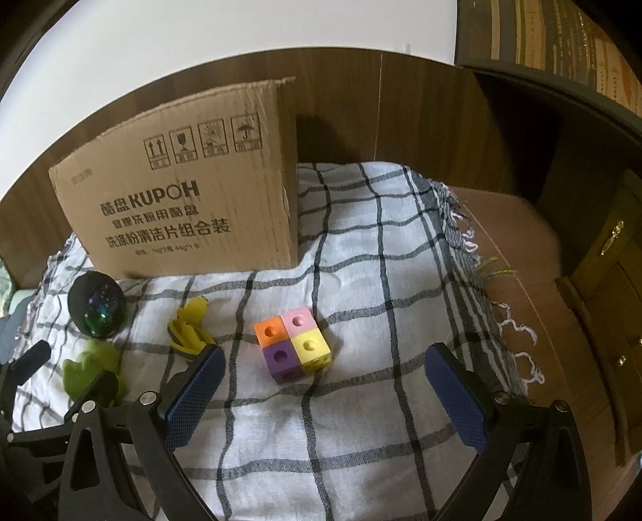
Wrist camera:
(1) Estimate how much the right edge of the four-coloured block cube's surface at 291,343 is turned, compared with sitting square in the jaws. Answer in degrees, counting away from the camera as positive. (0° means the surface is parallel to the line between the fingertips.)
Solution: -1
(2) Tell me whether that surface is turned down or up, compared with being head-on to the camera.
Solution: Up.
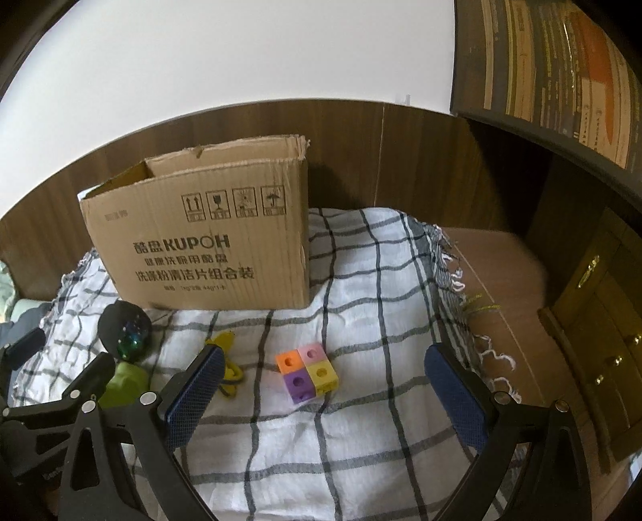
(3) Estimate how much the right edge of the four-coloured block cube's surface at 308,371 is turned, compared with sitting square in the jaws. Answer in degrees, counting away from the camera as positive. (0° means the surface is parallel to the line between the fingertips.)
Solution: 0
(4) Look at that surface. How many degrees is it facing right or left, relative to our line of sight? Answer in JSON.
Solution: {"direction": "left", "degrees": 3}
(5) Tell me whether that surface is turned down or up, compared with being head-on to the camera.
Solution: Up.
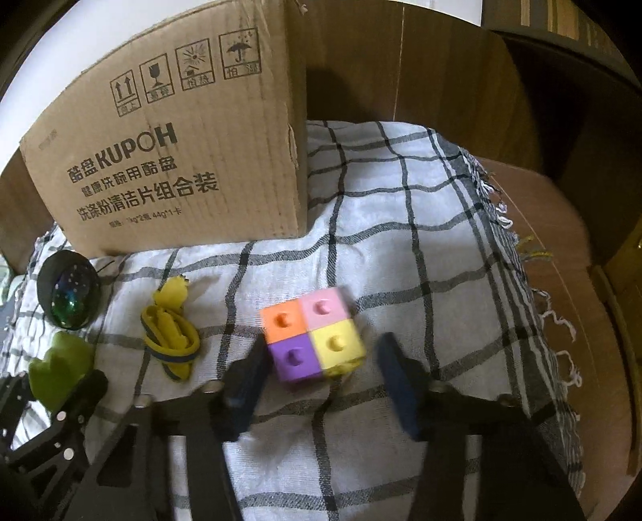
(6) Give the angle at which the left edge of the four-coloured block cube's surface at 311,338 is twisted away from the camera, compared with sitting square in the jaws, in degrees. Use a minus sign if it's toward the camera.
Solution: 1
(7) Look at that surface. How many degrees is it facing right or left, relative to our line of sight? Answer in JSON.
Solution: {"direction": "left", "degrees": 4}
